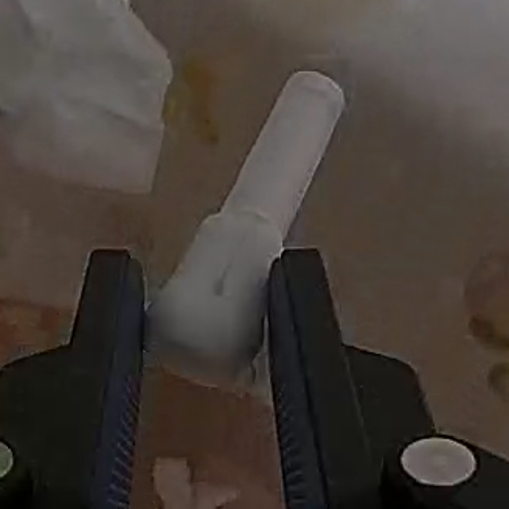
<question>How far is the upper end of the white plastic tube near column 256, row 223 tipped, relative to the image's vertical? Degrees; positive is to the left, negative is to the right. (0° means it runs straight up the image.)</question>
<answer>-22</answer>
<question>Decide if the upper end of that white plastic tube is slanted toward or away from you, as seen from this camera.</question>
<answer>Away from me</answer>
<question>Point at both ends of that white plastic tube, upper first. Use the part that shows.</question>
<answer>column 317, row 71 and column 192, row 372</answer>
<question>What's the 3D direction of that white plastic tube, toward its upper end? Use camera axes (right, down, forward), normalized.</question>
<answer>[0.32, -0.79, 0.52]</answer>
